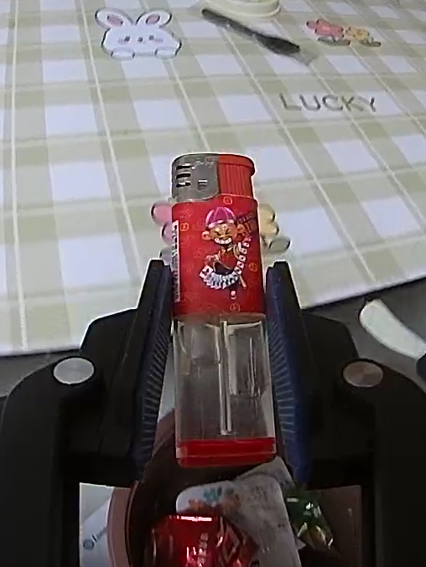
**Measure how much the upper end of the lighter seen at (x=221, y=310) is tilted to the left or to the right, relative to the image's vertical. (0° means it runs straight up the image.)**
5 degrees left

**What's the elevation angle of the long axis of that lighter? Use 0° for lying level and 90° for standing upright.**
18 degrees

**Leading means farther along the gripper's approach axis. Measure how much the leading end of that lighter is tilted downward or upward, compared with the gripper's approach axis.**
43 degrees up

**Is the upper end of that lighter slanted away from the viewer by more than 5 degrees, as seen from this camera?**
yes

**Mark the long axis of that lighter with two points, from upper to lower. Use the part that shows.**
(x=209, y=153) and (x=233, y=466)

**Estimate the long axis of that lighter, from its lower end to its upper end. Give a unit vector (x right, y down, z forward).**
x=-0.07, y=-0.96, z=0.27

